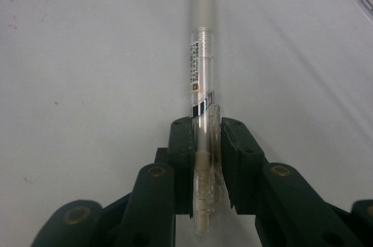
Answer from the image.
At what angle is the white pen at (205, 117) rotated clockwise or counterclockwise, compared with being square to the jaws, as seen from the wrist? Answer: 3 degrees CCW
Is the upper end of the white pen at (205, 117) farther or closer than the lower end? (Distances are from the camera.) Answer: Farther
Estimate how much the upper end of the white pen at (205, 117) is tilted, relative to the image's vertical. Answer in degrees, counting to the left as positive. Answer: 3
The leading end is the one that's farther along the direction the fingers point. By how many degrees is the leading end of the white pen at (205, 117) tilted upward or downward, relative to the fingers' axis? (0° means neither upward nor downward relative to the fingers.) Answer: 64 degrees up
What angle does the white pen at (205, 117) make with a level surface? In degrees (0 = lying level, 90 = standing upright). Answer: 4 degrees
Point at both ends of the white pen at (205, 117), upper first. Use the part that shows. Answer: (198, 0) and (211, 233)
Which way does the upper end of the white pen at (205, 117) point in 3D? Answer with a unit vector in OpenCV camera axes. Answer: x=-0.04, y=-0.99, z=0.15
